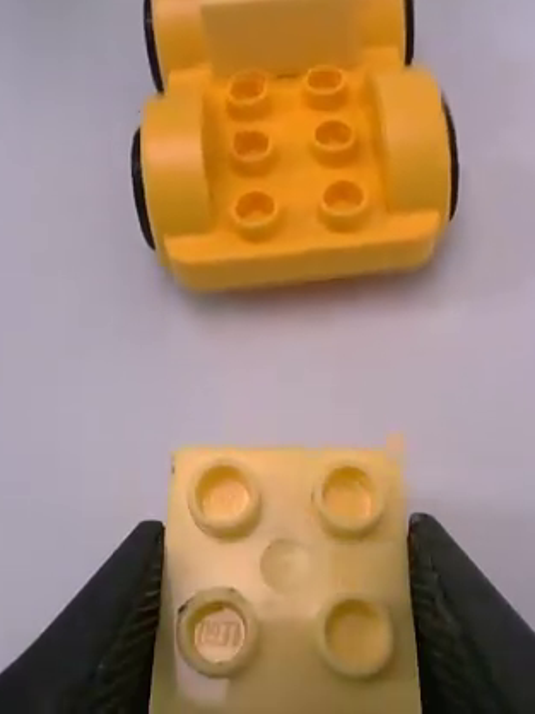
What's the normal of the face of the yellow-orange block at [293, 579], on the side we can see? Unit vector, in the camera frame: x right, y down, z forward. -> [-0.02, -0.42, -0.91]
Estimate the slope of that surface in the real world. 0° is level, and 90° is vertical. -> 5°
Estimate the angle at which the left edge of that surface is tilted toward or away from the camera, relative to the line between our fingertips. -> 0°
